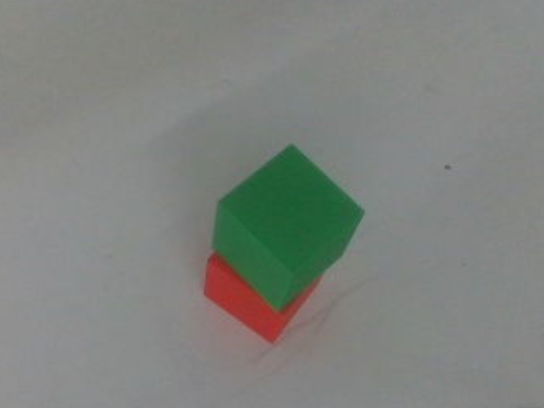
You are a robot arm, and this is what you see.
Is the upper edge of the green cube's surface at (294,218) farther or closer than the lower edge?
farther
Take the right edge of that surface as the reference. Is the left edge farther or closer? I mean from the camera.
closer
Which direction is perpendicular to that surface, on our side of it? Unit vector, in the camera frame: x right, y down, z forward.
x=0.13, y=-0.43, z=-0.89
